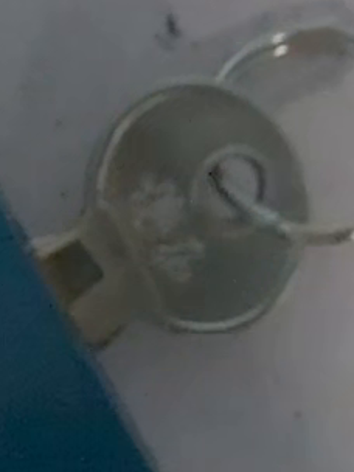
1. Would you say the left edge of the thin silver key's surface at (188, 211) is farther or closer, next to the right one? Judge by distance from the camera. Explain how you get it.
Normal (right, down, forward): (0.22, -0.04, -0.98)
Result: closer
